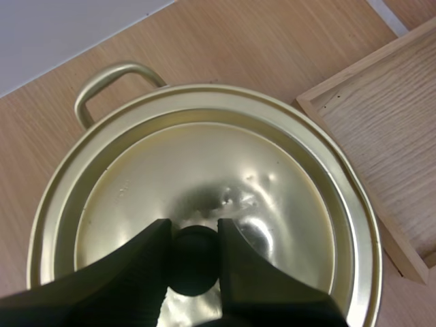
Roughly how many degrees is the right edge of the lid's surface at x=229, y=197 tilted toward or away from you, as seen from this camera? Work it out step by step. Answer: Normal (right, down, forward): [-0.05, -0.11, -0.99]
Result: 0 deg
